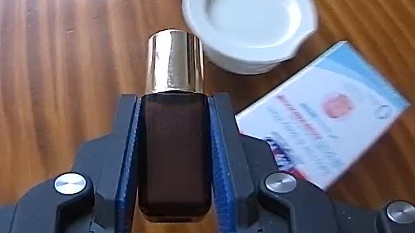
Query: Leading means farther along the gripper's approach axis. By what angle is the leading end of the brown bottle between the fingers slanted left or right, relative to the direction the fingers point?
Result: Right by 2 degrees.
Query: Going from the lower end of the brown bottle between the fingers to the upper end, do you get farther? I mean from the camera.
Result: Yes.
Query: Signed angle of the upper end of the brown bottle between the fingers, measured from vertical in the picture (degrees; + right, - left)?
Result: 1
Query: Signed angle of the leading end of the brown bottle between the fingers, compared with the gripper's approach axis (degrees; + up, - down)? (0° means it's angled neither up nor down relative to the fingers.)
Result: 36
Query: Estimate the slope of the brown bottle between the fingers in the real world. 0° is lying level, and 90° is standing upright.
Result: 5 degrees.
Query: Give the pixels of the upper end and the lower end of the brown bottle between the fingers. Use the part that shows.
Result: (177,29) and (175,223)
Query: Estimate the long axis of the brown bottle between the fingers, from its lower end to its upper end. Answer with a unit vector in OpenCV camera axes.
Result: [-0.03, -0.92, 0.39]
